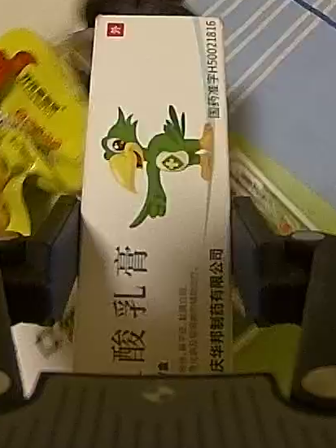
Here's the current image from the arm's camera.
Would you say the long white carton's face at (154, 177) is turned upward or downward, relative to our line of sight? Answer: upward
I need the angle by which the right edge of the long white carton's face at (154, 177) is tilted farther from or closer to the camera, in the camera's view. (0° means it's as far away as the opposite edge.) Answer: 0 degrees
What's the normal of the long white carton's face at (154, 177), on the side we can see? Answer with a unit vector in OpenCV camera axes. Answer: [0.02, -0.25, -0.97]
